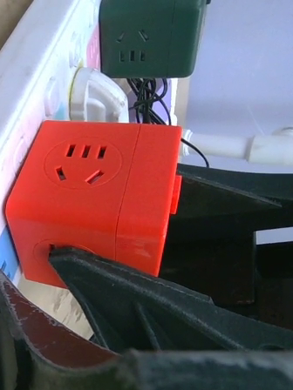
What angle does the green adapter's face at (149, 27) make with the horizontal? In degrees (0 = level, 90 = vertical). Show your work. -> Normal (right, down, forward): [-0.12, 0.73, -0.68]
Up: [0.95, 0.16, -0.26]
Result: 80°
